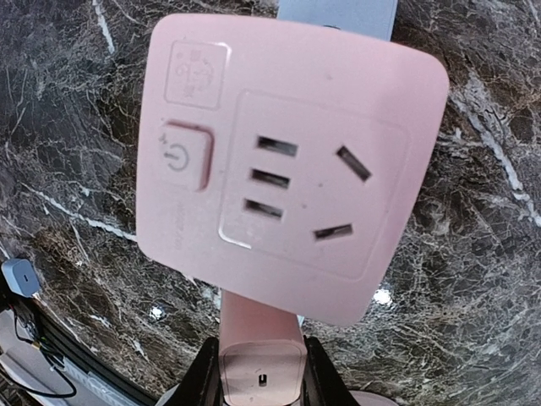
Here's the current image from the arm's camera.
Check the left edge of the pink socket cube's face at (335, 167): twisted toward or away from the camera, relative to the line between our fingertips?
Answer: away
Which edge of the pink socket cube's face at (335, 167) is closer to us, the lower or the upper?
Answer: upper
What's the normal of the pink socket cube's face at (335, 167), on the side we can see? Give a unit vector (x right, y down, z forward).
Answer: (-0.26, 0.32, -0.91)
